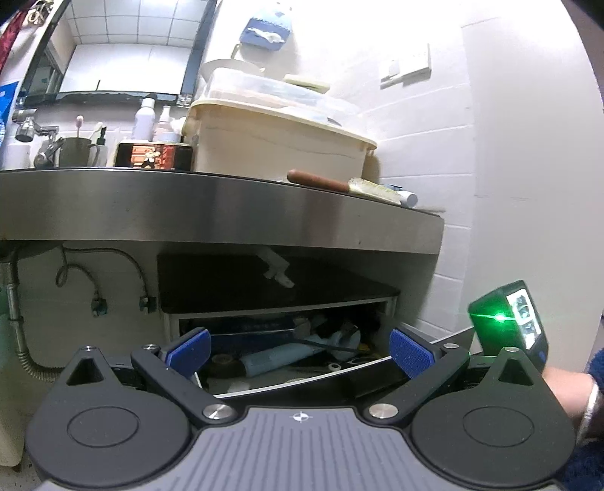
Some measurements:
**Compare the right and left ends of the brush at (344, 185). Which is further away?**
the right end

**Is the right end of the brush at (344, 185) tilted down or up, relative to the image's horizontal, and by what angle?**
10° down

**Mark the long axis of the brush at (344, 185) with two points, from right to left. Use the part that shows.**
(401, 197) and (286, 176)

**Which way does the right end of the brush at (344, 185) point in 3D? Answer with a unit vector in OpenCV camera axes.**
(0.90, 0.04, 0.43)

